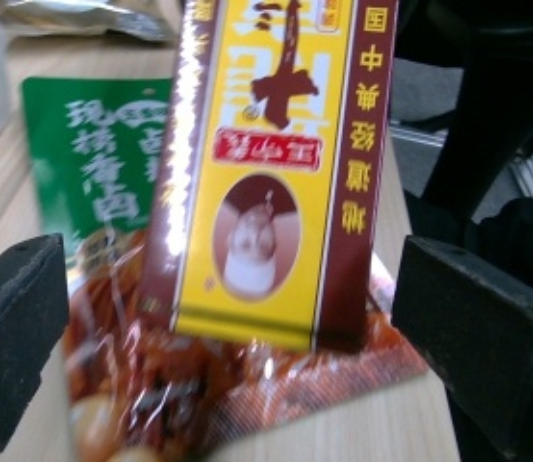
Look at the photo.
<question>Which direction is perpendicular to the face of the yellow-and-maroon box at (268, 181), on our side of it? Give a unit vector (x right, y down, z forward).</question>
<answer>(0.02, -0.14, -0.99)</answer>
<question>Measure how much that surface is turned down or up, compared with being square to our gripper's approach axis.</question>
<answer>26° up</answer>
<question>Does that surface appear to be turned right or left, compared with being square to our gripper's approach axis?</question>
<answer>Left</answer>
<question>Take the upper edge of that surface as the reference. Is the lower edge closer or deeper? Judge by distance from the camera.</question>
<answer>Closer</answer>
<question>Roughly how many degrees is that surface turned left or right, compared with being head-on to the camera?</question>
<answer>1° right</answer>
